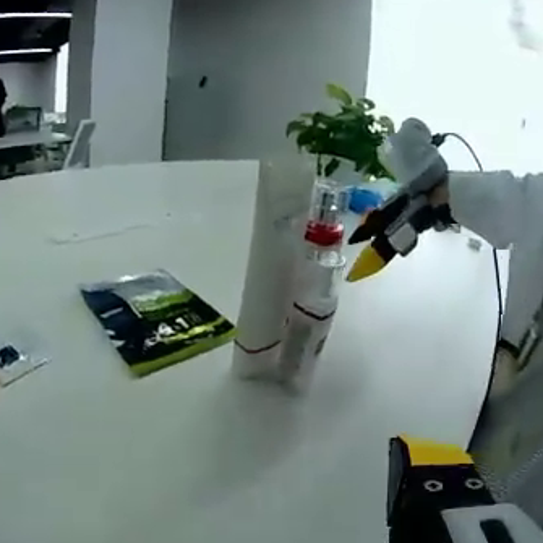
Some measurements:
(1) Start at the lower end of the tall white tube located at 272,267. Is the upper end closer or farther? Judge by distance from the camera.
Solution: Closer.
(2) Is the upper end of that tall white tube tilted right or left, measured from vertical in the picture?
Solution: Right.
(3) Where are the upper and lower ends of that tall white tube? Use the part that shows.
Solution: 288,154 and 249,378
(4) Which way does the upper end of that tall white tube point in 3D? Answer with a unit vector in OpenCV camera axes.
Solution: [0.16, -0.90, -0.40]
